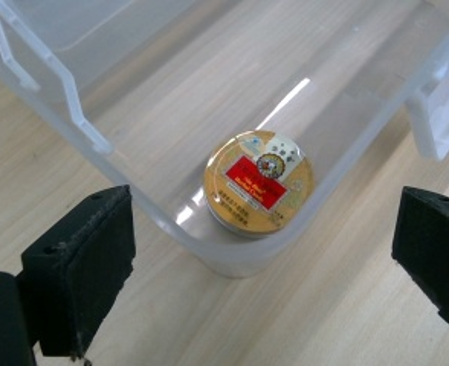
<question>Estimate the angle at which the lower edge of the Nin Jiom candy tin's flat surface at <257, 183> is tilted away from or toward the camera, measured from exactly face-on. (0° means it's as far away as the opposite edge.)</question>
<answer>toward by 21 deg</answer>
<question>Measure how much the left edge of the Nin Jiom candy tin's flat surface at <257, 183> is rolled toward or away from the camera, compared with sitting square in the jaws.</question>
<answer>away by 1 deg</answer>
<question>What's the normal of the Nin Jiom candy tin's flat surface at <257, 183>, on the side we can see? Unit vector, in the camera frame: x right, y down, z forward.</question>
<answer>x=-0.05, y=-0.37, z=-0.93</answer>
